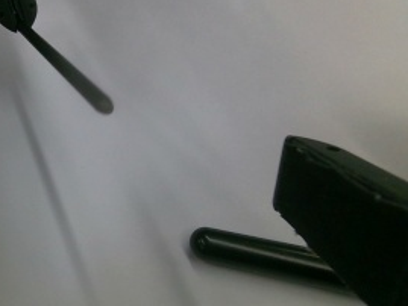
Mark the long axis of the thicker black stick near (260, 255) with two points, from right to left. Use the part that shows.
(346, 273) and (190, 241)
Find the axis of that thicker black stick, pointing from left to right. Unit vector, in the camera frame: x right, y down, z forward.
(0.99, 0.13, 0.09)
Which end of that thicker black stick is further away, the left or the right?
The right end.
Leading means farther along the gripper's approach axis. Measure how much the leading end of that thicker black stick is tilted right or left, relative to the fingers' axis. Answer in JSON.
{"direction": "left", "degrees": 73}
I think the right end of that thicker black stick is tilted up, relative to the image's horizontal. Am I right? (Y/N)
N
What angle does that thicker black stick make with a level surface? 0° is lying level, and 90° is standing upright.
1 degree.
